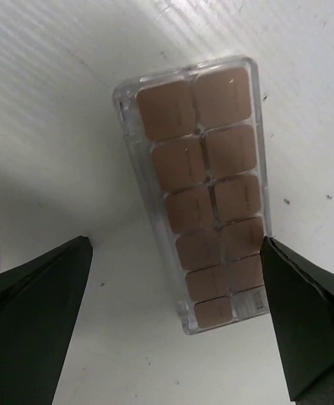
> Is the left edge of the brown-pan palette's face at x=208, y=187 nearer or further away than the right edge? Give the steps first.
Normal (right, down, forward): (0.11, 0.47, -0.88)
Result: nearer
